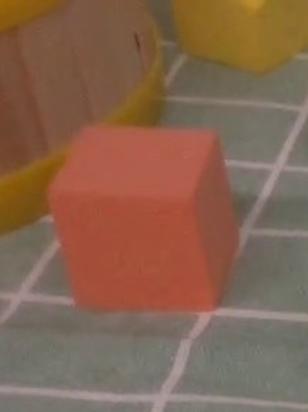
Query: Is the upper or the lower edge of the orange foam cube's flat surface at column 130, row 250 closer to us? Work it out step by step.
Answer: Normal (right, down, forward): [-0.20, 0.52, -0.83]
Result: The upper edge.
